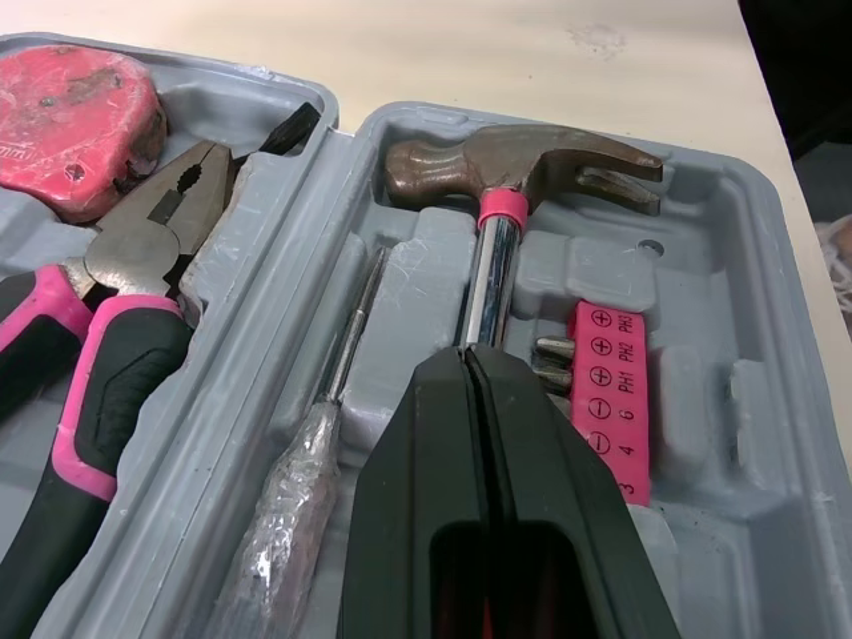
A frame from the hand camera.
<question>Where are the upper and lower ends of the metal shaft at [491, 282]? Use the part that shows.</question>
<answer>[503, 216] and [479, 348]</answer>
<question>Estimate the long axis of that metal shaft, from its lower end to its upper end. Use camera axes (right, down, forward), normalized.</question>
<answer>(0.21, -0.85, 0.49)</answer>
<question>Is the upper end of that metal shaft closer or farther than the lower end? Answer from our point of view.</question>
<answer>farther</answer>
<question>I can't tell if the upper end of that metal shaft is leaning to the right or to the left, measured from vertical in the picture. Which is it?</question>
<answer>to the right</answer>
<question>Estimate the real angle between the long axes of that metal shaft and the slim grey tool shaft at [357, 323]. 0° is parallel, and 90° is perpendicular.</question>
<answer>5 degrees</answer>
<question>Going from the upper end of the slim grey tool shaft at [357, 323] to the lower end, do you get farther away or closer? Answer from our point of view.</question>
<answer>closer</answer>
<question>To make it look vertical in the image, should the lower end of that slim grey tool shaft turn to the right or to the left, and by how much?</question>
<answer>turn it to the right by 20 degrees</answer>
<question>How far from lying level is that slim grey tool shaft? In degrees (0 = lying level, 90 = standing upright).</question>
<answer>5 degrees</answer>
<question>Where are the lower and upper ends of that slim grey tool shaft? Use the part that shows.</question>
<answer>[329, 400] and [384, 247]</answer>
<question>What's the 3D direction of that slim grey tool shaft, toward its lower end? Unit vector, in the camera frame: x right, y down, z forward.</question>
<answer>(-0.21, 0.79, -0.57)</answer>
